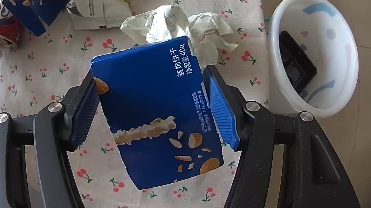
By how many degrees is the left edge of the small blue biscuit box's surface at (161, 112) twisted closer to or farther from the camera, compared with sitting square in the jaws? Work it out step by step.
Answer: Normal (right, down, forward): [0.19, 0.20, -0.96]
Line between the fingertips: [0.99, -0.03, 0.16]
Result: 2° closer to the camera
